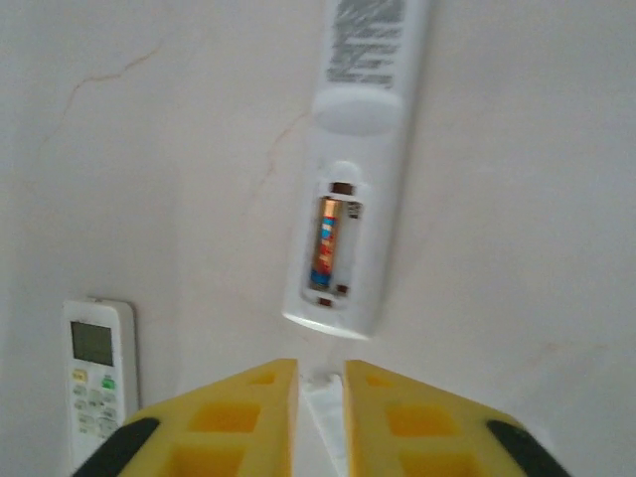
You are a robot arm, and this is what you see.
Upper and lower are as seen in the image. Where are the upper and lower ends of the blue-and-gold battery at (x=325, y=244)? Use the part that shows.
(x=331, y=198) and (x=320, y=289)

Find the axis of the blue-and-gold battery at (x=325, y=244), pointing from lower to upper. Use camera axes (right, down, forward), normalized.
x=0.12, y=-0.98, z=-0.13

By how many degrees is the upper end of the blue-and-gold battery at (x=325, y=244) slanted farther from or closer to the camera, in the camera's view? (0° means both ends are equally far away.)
8 degrees closer to the camera

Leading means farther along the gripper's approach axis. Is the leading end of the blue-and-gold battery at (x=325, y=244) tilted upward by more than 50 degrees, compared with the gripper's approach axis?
yes

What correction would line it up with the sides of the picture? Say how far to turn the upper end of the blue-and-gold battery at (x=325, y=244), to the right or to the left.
turn it 7 degrees to the left

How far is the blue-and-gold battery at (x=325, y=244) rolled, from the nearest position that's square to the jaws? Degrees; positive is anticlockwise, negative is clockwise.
-7

